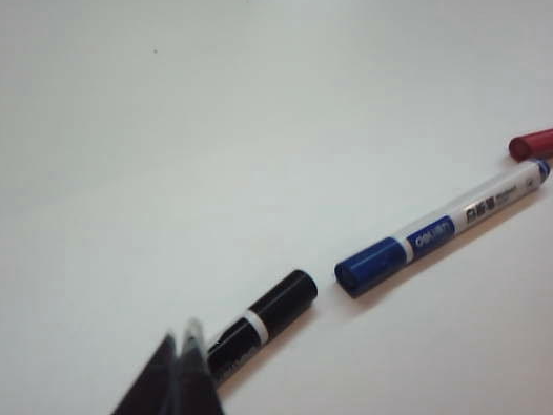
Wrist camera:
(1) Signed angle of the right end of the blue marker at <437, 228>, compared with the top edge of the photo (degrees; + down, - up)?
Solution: -30
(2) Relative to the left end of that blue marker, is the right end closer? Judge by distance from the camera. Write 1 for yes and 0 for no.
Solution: 0
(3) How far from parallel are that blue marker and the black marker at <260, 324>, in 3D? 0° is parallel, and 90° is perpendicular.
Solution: 13 degrees.
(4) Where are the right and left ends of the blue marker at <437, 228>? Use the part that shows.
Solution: <547, 163> and <340, 285>
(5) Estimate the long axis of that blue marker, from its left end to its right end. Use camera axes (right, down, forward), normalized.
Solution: (0.81, -0.39, 0.45)
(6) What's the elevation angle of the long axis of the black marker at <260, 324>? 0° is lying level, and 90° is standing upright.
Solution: 2 degrees.
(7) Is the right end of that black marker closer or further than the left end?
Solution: Further.
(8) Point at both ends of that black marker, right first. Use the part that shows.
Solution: <310, 278> and <208, 373>
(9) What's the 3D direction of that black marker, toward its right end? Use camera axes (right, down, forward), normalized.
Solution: (0.66, -0.50, 0.56)
